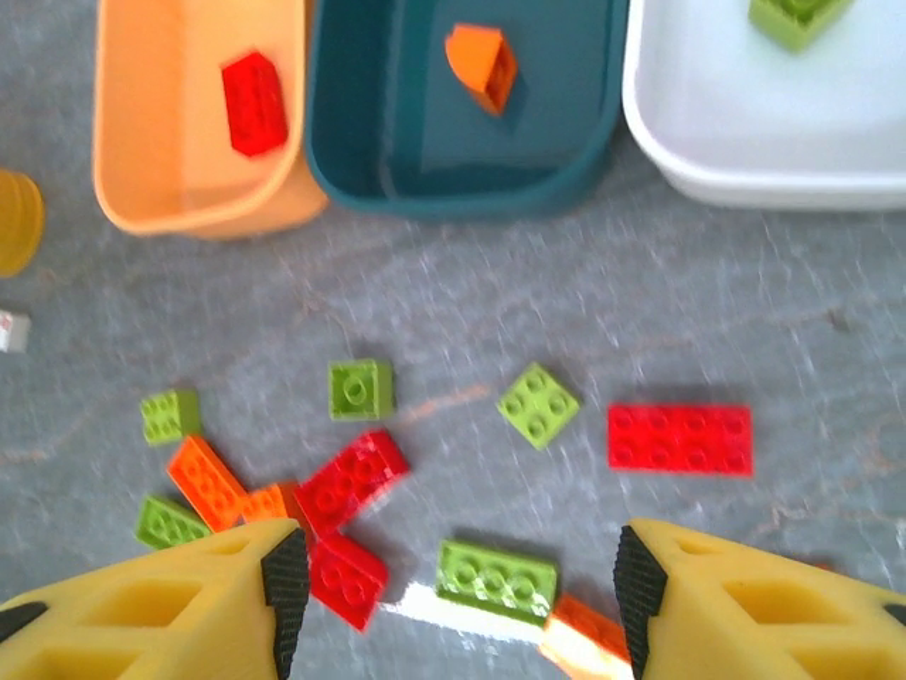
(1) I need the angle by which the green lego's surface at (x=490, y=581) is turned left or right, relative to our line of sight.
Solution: 20 degrees left
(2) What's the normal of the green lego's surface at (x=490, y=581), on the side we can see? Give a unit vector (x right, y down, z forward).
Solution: [-0.39, -0.06, -0.92]
